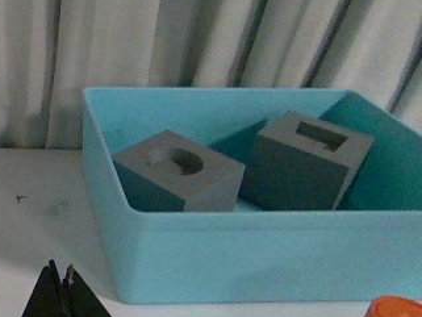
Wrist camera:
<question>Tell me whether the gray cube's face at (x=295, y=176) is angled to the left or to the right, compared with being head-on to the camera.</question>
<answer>to the left</answer>
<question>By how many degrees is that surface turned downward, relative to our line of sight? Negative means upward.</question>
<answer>23</answer>
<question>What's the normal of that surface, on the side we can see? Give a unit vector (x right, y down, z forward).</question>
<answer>[-0.44, 0.35, -0.83]</answer>
